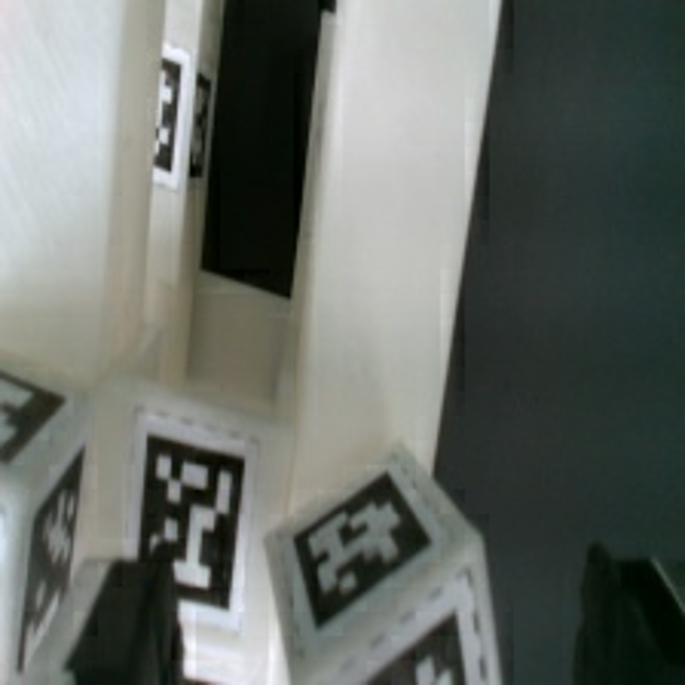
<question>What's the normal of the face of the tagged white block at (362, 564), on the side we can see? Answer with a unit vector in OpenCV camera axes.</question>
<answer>x=-0.26, y=-0.93, z=-0.27</answer>
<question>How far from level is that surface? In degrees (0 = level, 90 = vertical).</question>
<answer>87°.</answer>
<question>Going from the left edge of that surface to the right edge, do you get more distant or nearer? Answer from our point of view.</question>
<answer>Nearer.</answer>
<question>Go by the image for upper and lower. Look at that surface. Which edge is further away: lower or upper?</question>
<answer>Upper.</answer>
